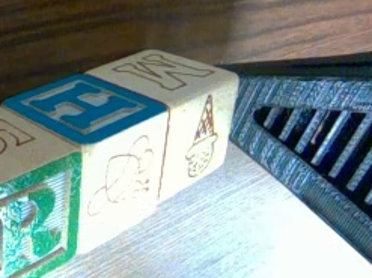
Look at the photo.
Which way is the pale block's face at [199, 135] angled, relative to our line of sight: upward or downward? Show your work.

Normal (right, down, forward): x=0.82, y=0.35, z=-0.44
Result: Down.

